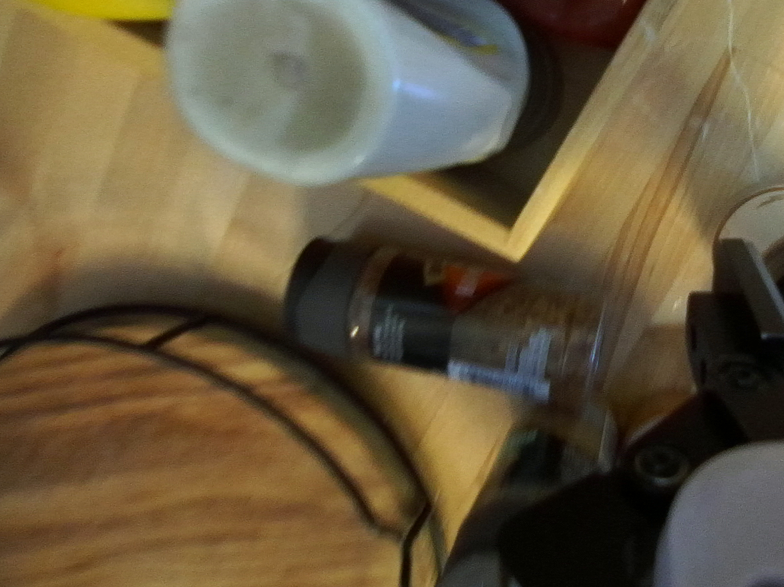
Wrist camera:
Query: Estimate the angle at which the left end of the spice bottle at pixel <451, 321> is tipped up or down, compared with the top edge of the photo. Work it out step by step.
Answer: Ends: left <289, 280>; right <603, 360>
Result: Up by 14 degrees.
